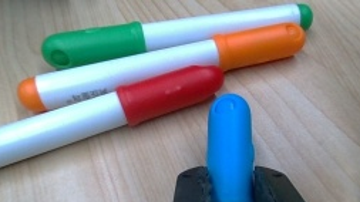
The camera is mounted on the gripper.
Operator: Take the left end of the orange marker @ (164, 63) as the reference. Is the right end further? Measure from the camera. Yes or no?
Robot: Yes.
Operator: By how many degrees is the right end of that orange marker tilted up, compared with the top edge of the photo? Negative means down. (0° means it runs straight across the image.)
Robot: 12
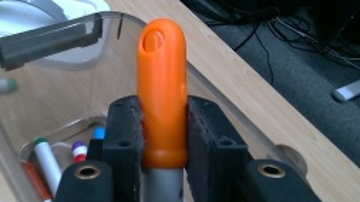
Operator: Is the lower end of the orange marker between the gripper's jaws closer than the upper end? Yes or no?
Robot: Yes.
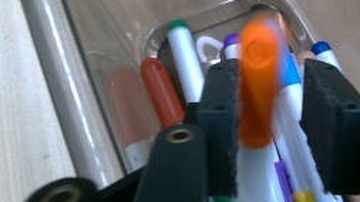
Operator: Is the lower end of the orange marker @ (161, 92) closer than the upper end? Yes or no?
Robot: Yes.
